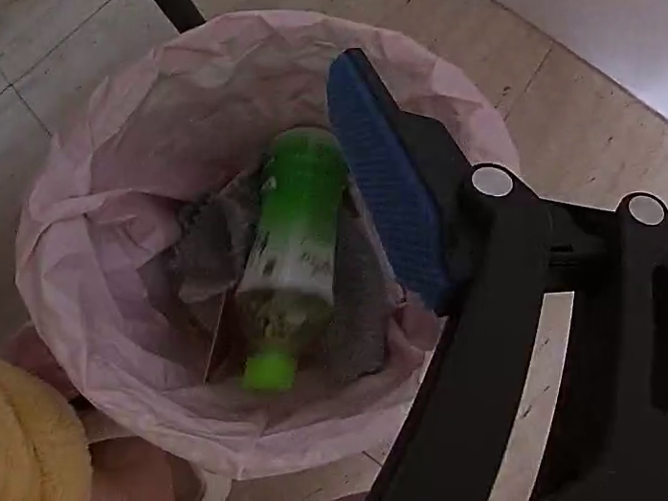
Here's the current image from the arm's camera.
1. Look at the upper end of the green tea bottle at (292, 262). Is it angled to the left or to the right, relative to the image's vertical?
Right.
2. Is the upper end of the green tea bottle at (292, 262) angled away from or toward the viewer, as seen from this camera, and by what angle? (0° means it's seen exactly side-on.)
Away by 6°.
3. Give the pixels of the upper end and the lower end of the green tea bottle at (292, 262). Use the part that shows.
(312, 129) and (263, 392)
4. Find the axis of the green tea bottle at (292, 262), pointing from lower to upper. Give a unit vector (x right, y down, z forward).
x=0.11, y=-0.99, z=0.12
